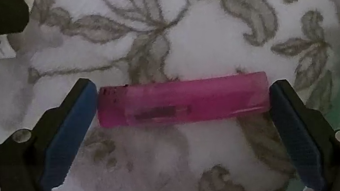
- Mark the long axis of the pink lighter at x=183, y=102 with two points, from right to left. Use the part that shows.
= x=270, y=89 and x=96, y=108
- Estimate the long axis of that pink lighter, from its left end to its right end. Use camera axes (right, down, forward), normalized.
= (0.99, -0.10, -0.10)
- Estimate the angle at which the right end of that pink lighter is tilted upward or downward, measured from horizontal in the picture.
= Up by 6 deg
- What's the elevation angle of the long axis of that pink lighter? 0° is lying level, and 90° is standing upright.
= 1 deg
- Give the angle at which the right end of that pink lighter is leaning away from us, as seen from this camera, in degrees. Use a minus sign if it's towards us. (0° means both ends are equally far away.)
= -3
